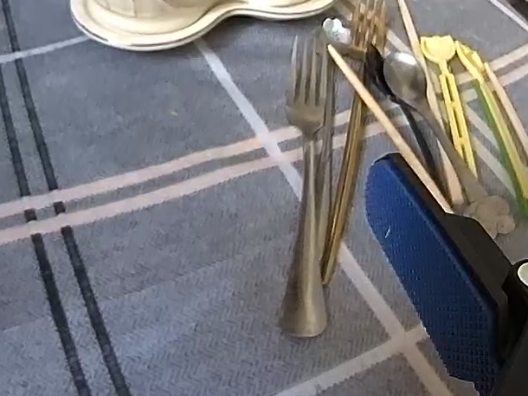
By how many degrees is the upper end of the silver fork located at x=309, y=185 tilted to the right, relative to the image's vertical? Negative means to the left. 0
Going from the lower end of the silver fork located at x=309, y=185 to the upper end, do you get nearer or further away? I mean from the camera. Further away.
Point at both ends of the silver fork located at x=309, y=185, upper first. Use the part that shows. x=305, y=31 and x=304, y=337
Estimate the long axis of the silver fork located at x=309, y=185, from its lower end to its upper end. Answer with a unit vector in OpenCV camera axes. x=0.05, y=-0.82, z=0.57
